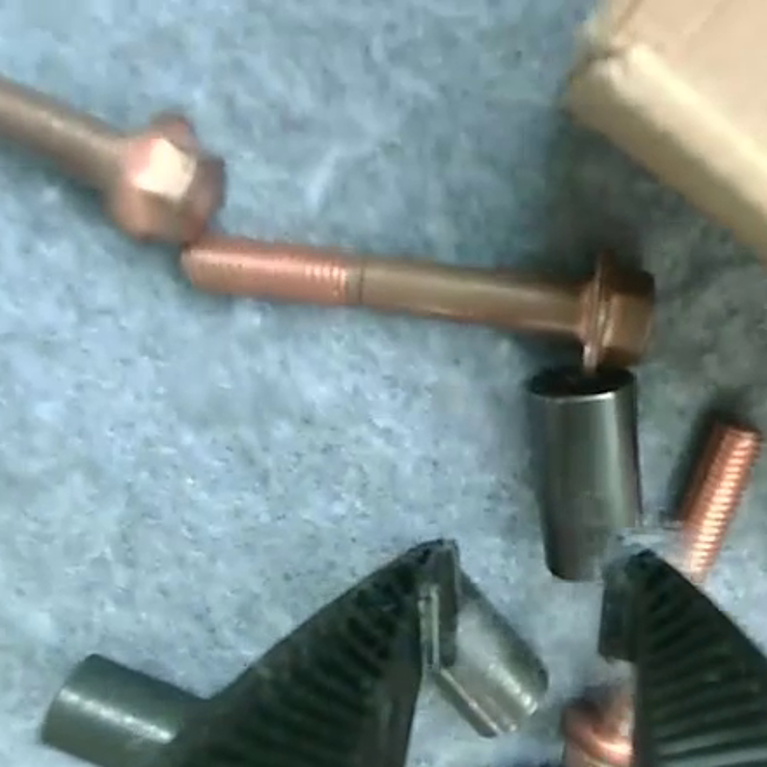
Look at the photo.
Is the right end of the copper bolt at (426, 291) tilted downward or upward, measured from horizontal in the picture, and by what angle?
8 degrees down
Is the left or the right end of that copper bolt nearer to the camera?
Right
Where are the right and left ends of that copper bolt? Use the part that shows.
(650, 322) and (182, 257)
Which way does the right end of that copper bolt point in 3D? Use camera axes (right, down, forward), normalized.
x=0.96, y=0.14, z=-0.24
